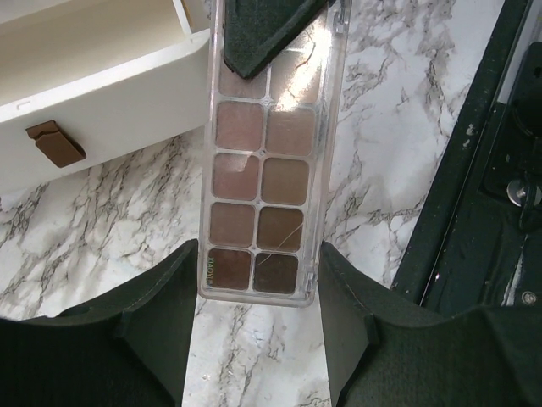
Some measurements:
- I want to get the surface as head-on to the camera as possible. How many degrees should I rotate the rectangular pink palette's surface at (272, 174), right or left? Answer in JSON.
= {"turn": "right", "degrees": 2}
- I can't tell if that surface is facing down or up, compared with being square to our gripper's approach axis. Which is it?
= up
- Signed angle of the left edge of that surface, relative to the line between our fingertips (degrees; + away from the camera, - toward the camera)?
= 2
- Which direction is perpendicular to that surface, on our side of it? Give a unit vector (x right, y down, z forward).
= x=-0.04, y=0.09, z=-0.99
